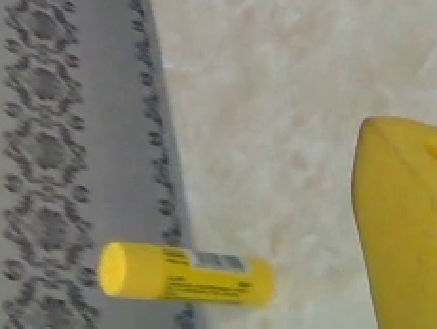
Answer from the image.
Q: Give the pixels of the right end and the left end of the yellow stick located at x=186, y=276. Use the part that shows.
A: x=274, y=286 and x=99, y=267
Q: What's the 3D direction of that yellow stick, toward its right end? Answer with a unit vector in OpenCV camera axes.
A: [0.78, 0.14, 0.61]
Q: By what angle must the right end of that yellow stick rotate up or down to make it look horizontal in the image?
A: turn it 6° up
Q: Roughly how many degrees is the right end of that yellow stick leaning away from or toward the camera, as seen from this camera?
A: 37° away
